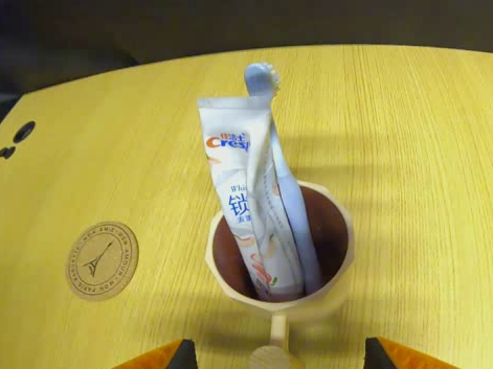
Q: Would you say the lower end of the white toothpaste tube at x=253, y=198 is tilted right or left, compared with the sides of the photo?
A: right
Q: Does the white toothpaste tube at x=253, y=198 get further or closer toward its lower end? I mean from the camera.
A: further
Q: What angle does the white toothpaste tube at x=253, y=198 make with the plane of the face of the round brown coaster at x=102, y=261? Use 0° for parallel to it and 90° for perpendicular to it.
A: 54°
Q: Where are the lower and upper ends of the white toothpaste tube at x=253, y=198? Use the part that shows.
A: x=283, y=301 and x=224, y=94
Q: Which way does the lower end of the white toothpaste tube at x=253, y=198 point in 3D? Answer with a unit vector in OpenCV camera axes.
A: (0.23, 0.92, 0.32)
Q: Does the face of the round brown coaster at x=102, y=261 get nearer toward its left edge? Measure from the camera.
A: no
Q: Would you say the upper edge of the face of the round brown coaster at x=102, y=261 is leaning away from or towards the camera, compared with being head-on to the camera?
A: away
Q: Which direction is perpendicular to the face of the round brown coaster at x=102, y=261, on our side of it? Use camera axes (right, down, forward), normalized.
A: (-0.26, -0.53, -0.80)
